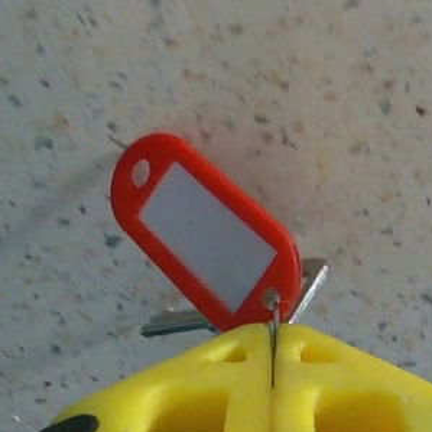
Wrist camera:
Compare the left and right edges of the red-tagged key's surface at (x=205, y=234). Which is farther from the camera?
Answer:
Left
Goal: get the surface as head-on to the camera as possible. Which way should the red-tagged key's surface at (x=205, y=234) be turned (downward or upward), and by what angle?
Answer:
Turn it 13° up
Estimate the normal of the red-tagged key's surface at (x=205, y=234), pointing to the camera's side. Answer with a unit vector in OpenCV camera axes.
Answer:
(-0.35, 0.18, -0.92)
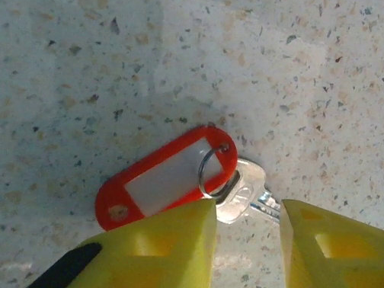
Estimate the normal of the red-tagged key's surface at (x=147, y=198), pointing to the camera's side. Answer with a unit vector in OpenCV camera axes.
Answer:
(0.21, 0.29, -0.93)
